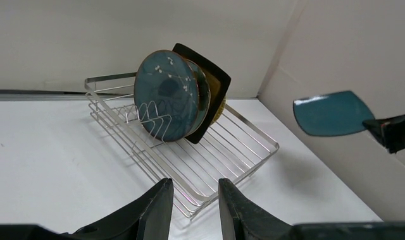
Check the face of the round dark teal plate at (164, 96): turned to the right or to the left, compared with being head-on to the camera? to the left
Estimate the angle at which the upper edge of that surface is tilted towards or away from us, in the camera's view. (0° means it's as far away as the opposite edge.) 8 deg towards us
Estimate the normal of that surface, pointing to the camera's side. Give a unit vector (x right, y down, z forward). x=-0.62, y=0.15, z=-0.77
